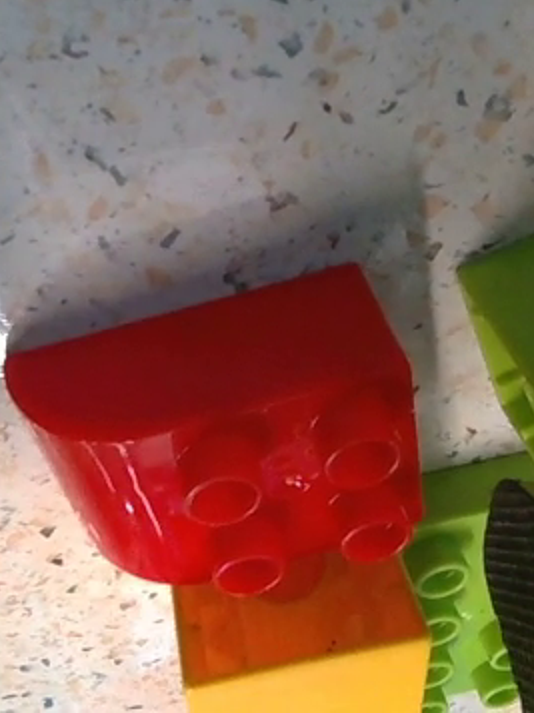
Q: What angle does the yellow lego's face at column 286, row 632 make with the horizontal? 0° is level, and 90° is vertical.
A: 77 degrees
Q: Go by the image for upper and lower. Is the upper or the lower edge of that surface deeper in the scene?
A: Upper
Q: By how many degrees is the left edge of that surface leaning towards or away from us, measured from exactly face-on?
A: Towards by 4 degrees
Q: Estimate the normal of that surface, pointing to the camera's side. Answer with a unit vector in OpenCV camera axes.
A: [0.04, -0.54, -0.84]
